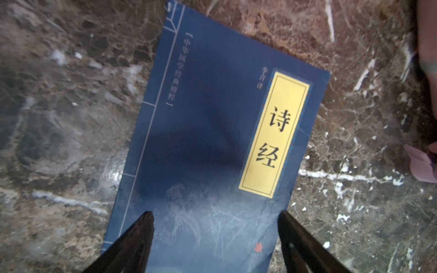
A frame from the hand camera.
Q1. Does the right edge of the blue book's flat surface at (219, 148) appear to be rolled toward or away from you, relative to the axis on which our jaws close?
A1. Away from me.

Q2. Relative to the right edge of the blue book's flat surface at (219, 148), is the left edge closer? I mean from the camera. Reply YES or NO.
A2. YES

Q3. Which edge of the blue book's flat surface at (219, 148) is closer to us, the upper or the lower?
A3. The upper edge.

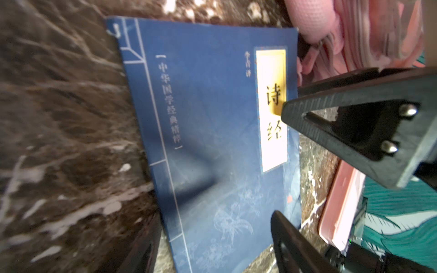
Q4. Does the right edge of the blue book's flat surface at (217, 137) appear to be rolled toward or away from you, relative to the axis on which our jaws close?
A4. Away from me.

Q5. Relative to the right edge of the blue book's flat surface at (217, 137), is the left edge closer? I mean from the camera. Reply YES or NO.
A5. YES

